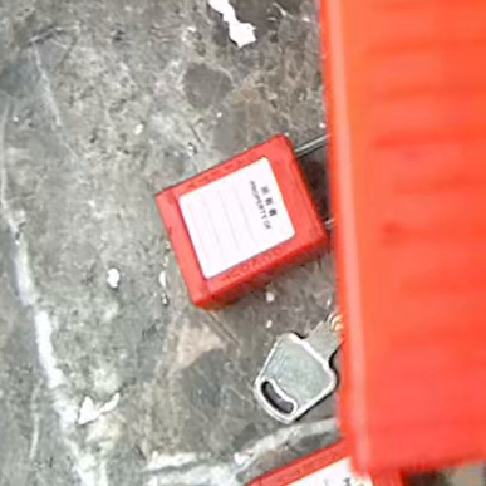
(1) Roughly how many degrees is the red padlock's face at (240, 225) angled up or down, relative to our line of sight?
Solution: 9 degrees up
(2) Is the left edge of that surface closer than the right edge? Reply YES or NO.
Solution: NO
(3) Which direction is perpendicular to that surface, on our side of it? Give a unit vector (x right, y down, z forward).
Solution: [-0.24, -0.13, -0.96]
